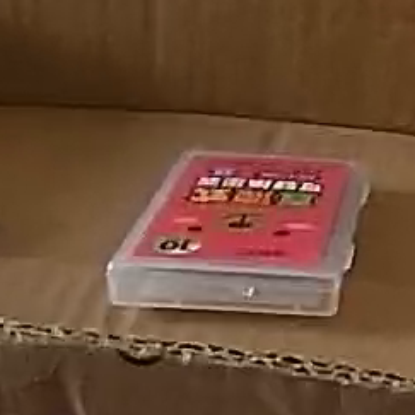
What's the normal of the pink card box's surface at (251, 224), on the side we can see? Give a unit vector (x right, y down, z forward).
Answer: x=0.00, y=-0.93, z=-0.36
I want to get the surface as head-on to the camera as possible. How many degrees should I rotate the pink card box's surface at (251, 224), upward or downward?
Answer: turn it down by 68°
